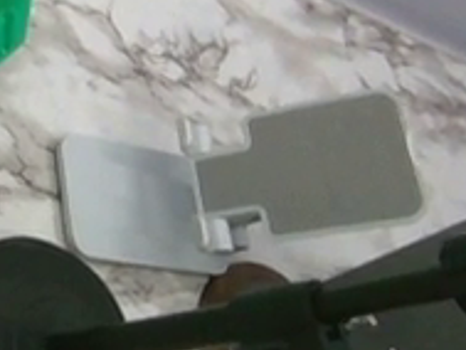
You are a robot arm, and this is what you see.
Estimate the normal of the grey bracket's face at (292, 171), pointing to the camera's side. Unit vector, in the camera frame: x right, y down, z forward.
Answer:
x=-0.24, y=-0.18, z=-0.95
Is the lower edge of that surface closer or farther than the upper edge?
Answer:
closer
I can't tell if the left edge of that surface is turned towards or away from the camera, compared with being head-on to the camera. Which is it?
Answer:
away
